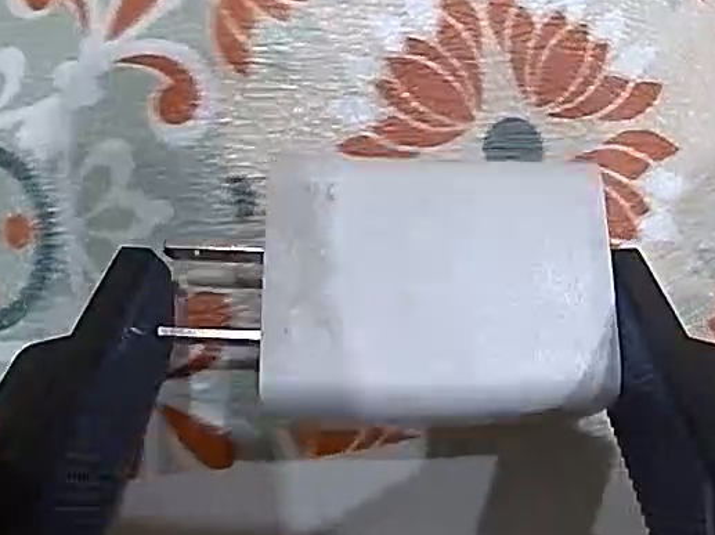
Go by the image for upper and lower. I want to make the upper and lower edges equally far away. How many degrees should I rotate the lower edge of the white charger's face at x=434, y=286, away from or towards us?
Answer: turn it 6° away from us
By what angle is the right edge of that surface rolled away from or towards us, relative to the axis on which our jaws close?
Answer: 3° away
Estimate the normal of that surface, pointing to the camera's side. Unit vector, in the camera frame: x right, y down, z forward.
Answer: x=0.04, y=-0.13, z=-0.99
